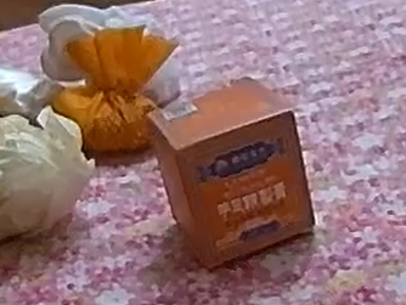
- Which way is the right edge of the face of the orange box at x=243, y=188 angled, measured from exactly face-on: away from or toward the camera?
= Away from the camera
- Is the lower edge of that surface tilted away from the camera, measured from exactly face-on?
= Yes
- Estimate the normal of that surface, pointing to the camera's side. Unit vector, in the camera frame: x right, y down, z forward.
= x=0.28, y=0.30, z=-0.91
